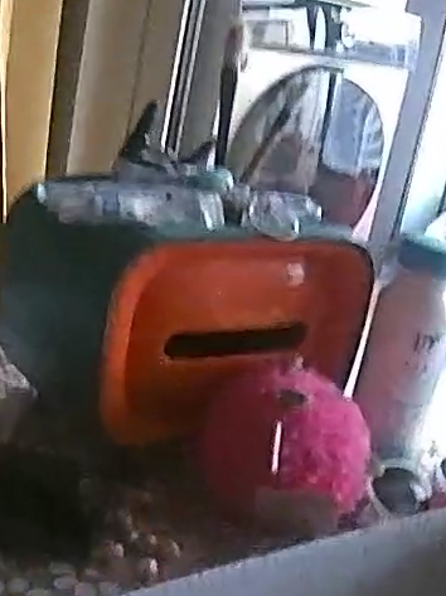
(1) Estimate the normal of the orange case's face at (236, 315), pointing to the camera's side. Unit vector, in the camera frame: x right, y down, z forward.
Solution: x=0.56, y=0.33, z=-0.76
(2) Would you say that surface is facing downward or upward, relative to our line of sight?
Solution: Down
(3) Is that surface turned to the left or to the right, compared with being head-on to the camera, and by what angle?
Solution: 37 degrees right
